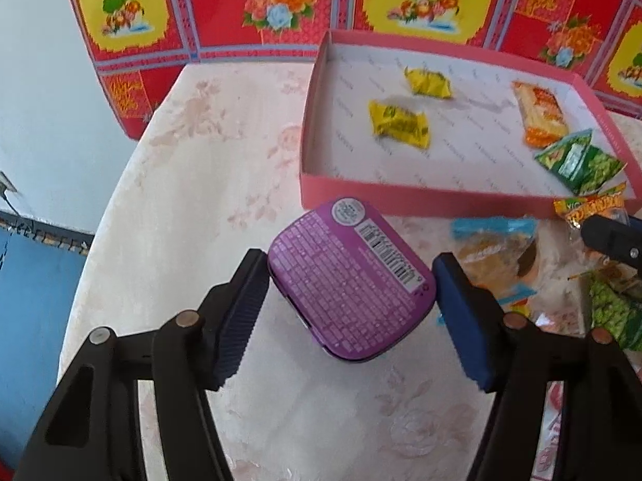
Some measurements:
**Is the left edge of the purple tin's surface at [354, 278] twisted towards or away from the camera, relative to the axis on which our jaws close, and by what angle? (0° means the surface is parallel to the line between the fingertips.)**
away from the camera by 2°

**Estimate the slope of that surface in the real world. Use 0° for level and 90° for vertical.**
8°

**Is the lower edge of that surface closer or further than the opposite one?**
closer

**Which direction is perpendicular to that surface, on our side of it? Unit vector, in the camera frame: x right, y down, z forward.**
[-0.10, -0.38, -0.92]

